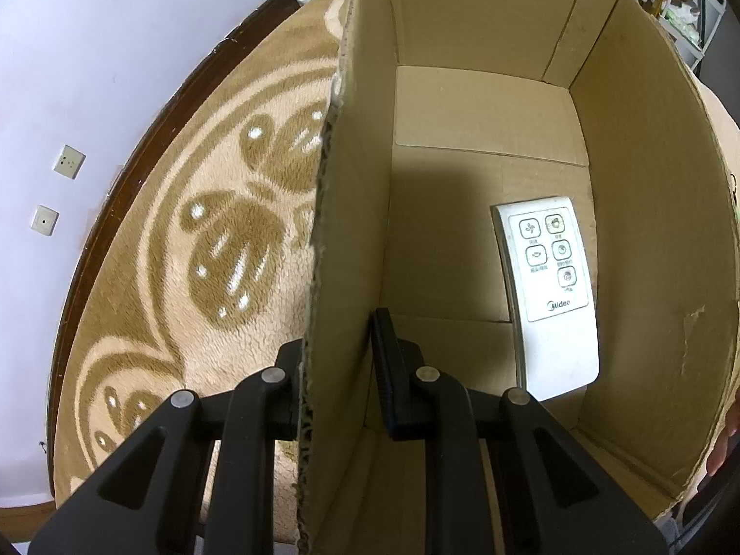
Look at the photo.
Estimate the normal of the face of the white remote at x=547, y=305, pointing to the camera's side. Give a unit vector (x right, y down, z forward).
x=-0.13, y=-0.09, z=-0.99
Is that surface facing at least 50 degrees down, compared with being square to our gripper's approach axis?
no
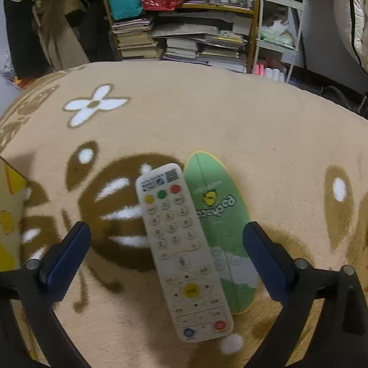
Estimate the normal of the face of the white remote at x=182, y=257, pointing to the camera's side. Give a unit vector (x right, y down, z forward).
x=-0.25, y=-0.33, z=-0.91
